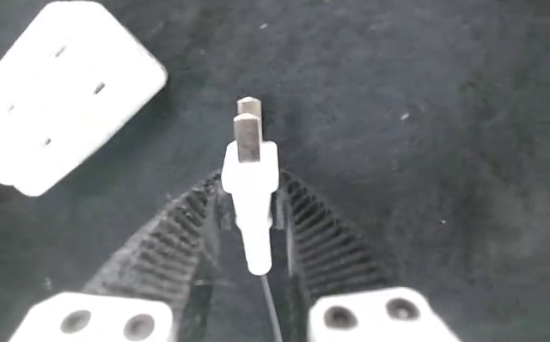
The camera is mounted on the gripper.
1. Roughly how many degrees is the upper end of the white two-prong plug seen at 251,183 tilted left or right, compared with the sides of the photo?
left by 5 degrees
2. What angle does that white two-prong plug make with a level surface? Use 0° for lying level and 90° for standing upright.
5 degrees
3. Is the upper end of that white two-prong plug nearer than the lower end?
yes
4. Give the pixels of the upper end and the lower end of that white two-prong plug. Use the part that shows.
244,97 and 259,275
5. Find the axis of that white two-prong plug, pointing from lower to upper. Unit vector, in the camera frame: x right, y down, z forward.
(-0.06, -0.94, -0.33)
